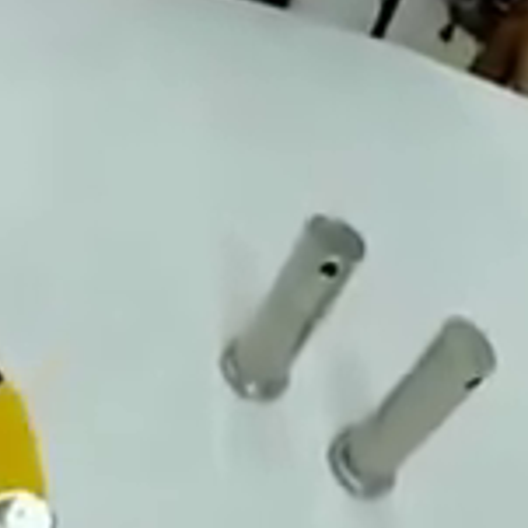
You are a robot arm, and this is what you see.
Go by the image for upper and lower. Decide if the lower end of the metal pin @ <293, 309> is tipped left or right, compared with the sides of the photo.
Left

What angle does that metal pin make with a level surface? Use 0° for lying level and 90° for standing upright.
89 deg

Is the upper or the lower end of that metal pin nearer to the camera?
Upper

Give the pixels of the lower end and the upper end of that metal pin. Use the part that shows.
<237, 393> and <346, 224>

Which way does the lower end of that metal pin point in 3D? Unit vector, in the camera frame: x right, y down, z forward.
[-0.41, 0.70, 0.58]

